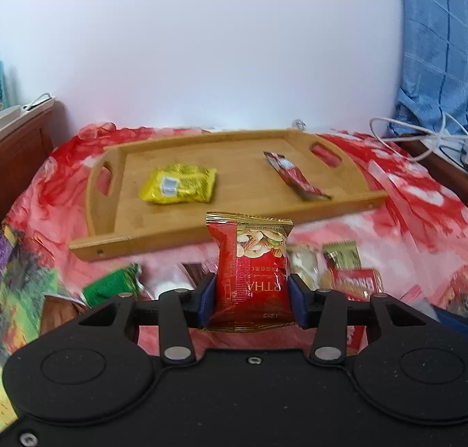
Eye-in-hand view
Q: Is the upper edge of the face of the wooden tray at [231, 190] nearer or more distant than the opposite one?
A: More distant.
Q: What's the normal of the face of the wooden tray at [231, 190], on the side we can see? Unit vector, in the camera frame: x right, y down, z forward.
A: (0.02, -0.78, -0.63)
